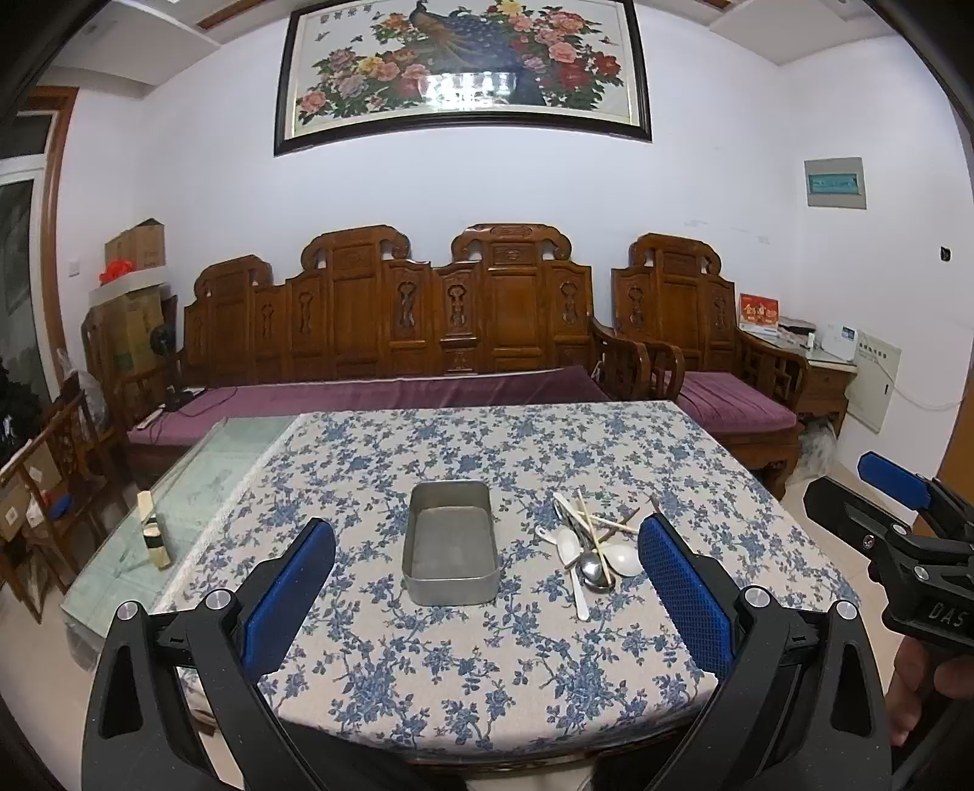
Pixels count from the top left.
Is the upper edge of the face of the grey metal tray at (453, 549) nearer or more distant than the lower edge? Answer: More distant.
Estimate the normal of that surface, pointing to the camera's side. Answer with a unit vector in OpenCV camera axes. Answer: (-0.01, -0.92, -0.38)
